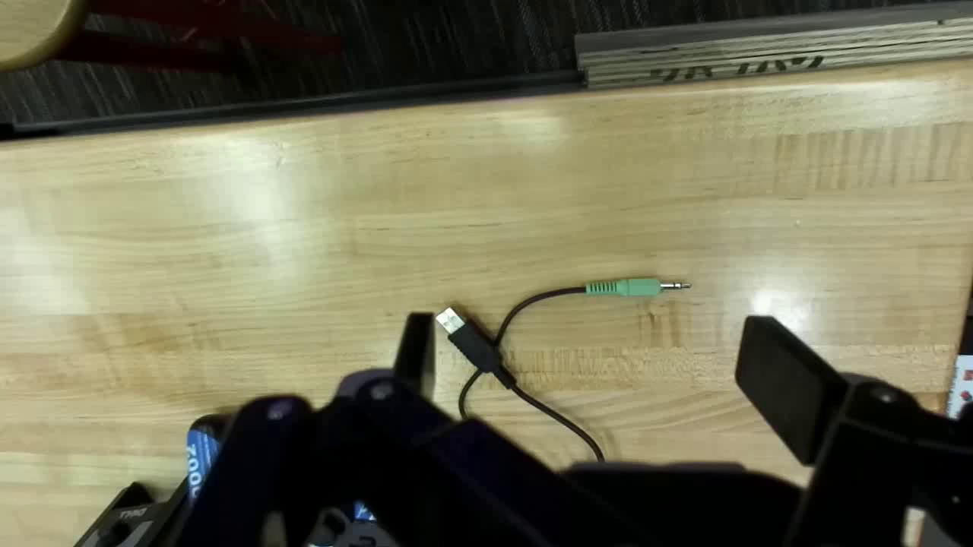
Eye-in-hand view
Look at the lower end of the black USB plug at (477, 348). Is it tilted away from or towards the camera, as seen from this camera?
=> away
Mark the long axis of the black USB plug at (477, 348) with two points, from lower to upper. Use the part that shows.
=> (513, 386) and (441, 311)
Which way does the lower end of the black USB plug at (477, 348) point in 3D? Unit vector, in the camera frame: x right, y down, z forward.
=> (0.68, 0.72, 0.15)
